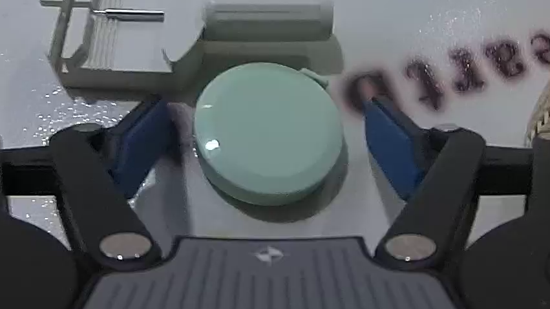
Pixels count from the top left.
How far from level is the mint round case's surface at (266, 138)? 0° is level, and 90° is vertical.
3 degrees
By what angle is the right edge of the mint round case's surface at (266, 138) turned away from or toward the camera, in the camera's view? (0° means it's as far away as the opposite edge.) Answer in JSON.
{"direction": "away", "degrees": 4}
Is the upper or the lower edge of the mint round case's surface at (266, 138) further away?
upper
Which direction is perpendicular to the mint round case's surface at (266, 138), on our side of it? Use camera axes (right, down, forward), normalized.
[0.08, -0.29, -0.95]
